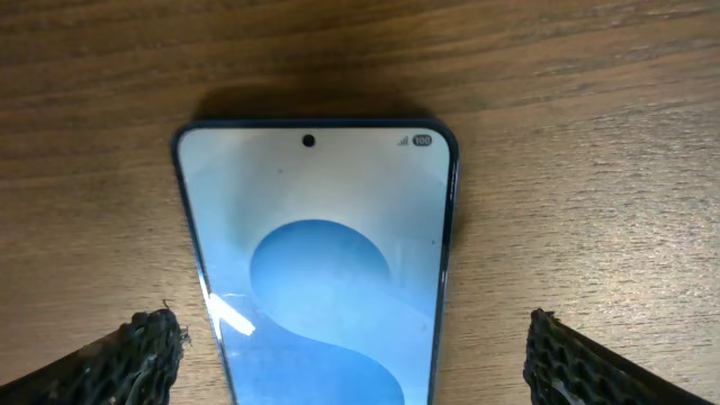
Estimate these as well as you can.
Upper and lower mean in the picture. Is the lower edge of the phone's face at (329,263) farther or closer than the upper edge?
Farther
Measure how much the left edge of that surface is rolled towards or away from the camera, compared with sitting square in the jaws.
3° away from the camera
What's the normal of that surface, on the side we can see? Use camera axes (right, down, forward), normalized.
x=-0.07, y=0.41, z=-0.91
